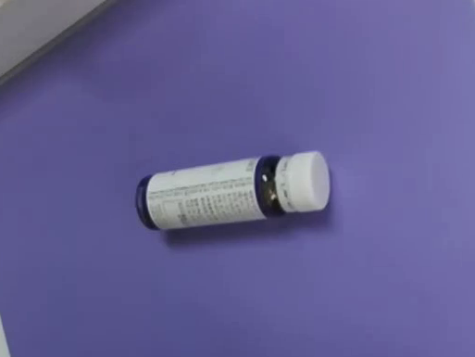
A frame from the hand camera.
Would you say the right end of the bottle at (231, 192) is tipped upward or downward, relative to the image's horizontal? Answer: up
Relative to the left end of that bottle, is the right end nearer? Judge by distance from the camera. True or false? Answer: true
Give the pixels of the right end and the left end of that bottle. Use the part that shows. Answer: (329, 178) and (136, 206)
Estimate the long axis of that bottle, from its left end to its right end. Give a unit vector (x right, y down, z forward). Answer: [0.90, -0.13, -0.42]
